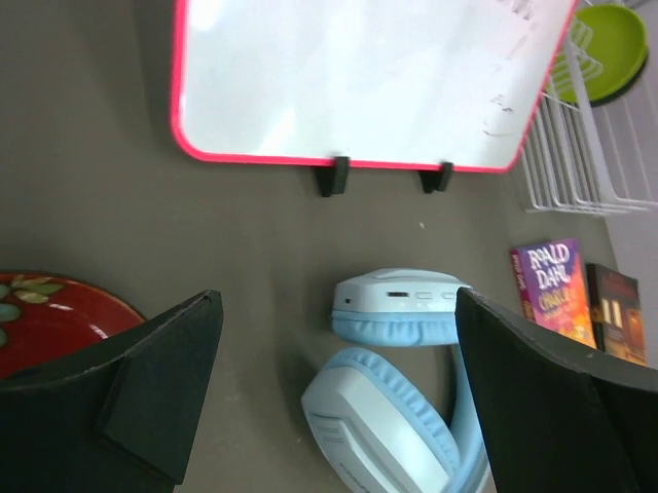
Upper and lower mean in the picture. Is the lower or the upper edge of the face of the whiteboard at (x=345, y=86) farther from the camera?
Lower.
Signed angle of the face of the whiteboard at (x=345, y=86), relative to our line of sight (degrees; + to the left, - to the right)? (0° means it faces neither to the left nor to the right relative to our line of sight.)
-38
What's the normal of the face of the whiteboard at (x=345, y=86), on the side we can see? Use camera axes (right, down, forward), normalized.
x=0.58, y=0.41, z=-0.70
